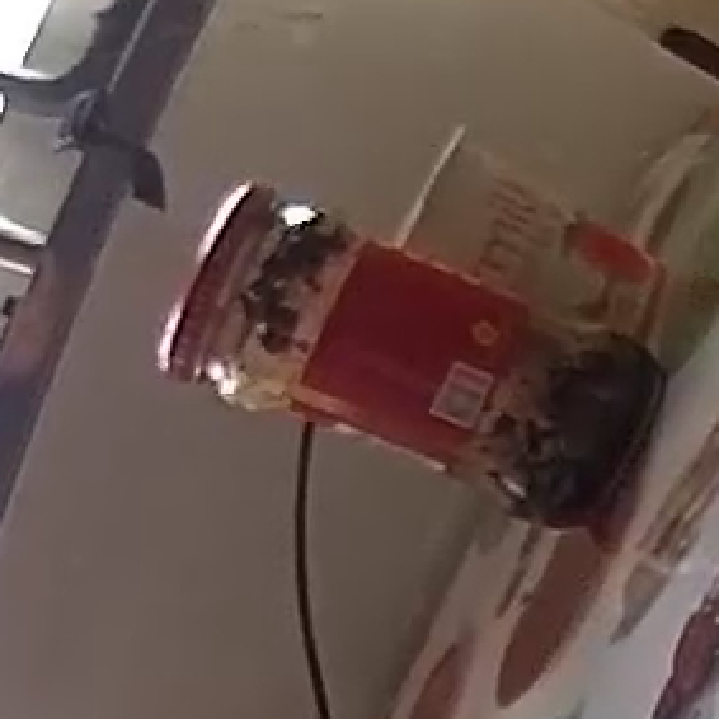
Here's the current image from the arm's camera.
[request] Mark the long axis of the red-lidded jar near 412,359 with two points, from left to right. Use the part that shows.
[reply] 190,271 and 629,458
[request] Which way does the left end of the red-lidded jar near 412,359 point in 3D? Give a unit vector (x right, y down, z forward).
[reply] (-0.91, -0.41, -0.01)
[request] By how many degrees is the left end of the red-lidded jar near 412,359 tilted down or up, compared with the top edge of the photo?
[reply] Up by 23°
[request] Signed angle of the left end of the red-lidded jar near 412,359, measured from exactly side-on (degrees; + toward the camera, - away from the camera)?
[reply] 2
